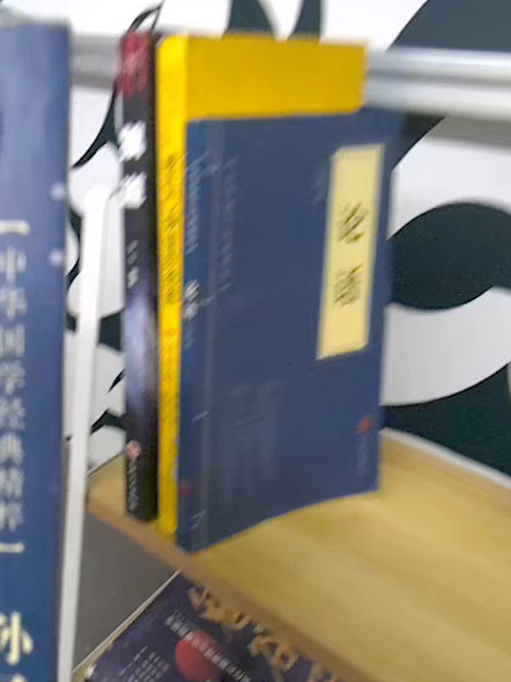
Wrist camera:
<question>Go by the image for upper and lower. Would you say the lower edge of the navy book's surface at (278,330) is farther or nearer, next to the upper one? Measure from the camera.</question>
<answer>Farther</answer>
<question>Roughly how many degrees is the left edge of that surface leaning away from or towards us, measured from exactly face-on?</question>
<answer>48 deg towards</answer>
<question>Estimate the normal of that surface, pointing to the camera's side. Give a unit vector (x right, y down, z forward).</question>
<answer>(0.71, 0.18, -0.68)</answer>
